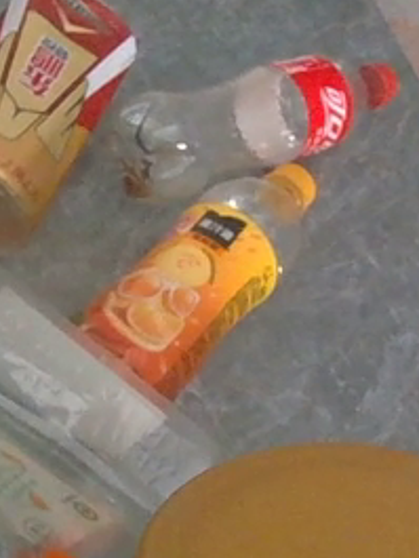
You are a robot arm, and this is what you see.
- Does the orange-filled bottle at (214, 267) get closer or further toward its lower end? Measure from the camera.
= closer
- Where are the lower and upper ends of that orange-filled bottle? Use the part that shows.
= (124, 367) and (303, 168)
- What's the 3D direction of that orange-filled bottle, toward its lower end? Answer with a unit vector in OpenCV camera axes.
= [-0.50, 0.56, -0.66]
